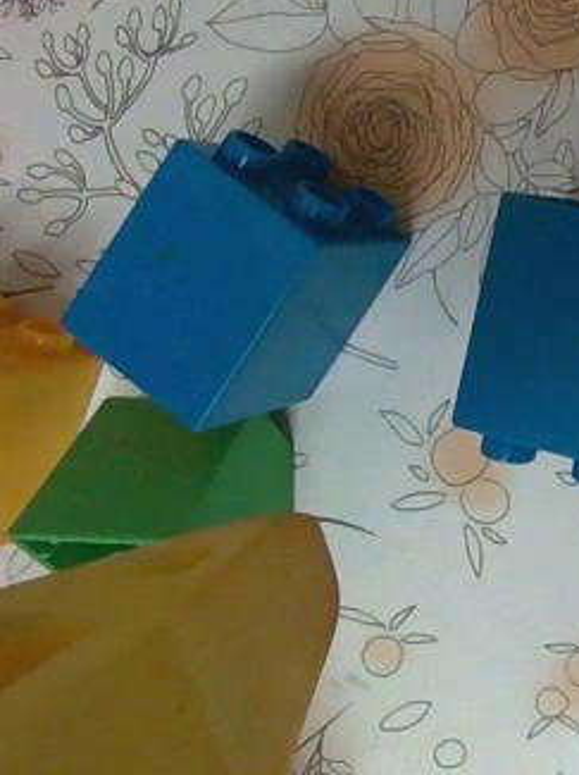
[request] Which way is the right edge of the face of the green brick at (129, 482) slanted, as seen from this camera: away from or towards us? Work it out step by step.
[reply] Normal (right, down, forward): (-0.38, -0.62, -0.69)
Result: towards us
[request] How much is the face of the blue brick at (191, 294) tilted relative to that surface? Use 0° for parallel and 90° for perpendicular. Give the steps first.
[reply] Normal (right, down, forward): (-0.55, 0.14, -0.83)
Other normal: (-0.38, -0.62, -0.69)
Result: 46°
